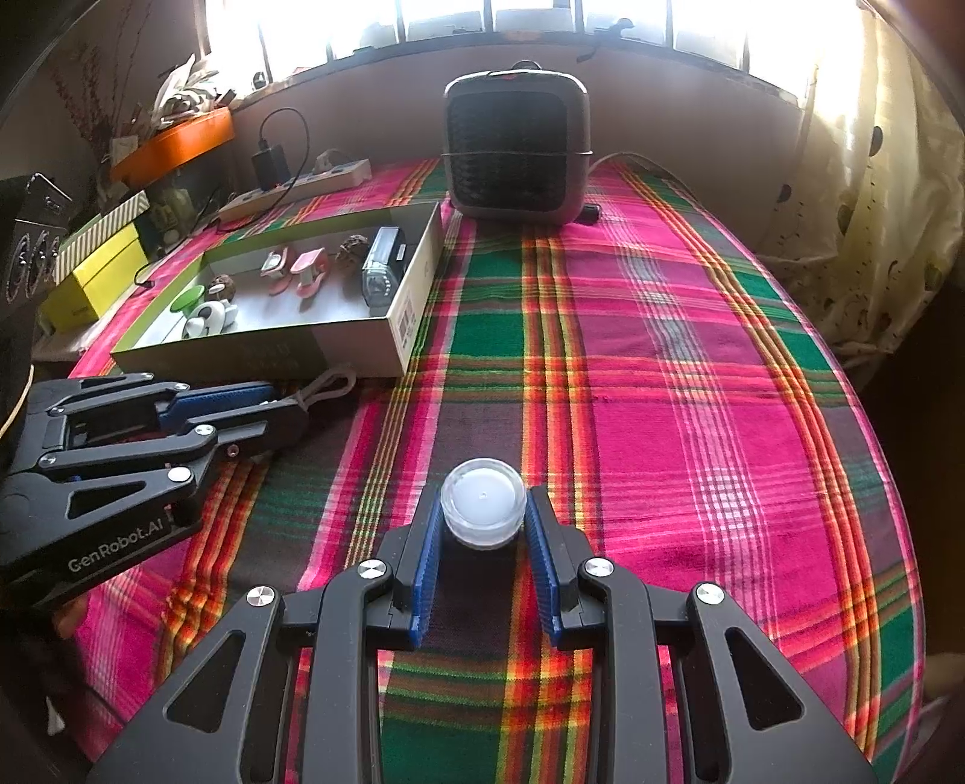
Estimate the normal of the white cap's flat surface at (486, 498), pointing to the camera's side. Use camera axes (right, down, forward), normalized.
[-0.09, -0.62, -0.78]

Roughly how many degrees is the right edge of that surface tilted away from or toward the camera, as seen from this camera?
5 degrees toward

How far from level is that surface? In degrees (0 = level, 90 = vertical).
4 degrees

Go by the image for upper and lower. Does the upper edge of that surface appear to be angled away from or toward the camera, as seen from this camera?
away

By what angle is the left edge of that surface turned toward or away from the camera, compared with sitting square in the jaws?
6 degrees away

